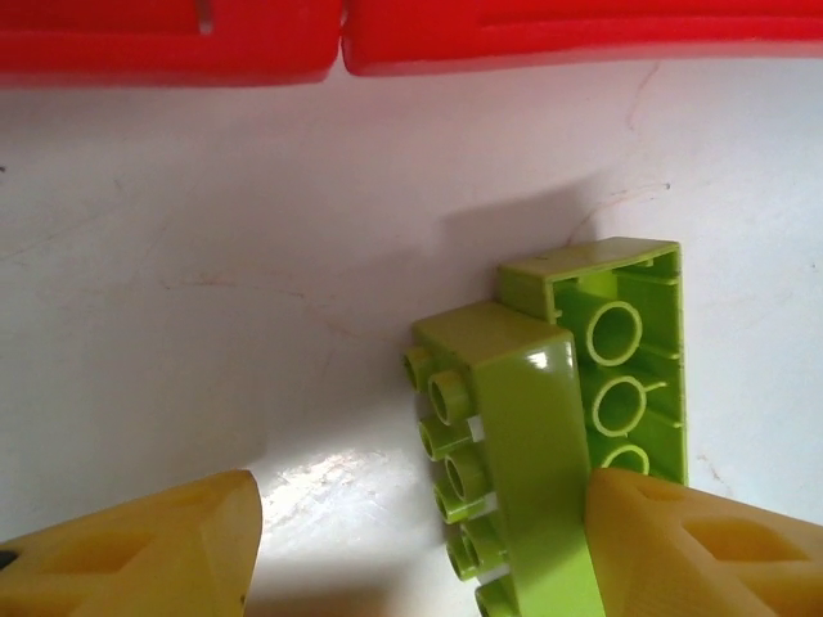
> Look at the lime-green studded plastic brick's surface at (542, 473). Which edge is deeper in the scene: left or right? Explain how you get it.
Normal (right, down, forward): x=0.29, y=0.18, z=-0.94
Result: The right edge
